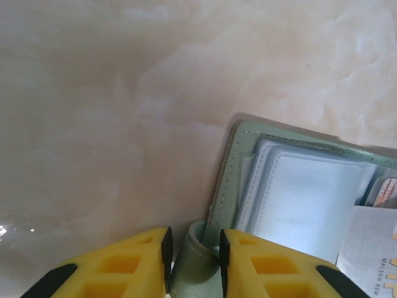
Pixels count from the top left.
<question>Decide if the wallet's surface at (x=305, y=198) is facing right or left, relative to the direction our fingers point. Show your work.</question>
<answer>Normal (right, down, forward): x=0.34, y=0.21, z=-0.92
Fingers: x=-0.01, y=-0.43, z=0.90
Result: Right</answer>
